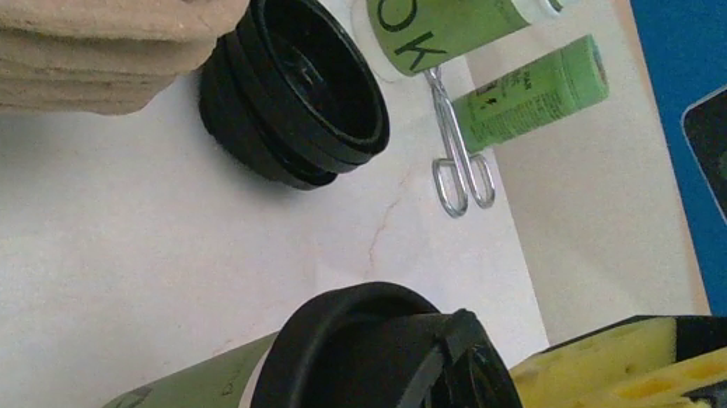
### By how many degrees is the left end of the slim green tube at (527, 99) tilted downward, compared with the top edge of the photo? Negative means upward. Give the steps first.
Ends: left (460, 127); right (603, 67)
Result: 23

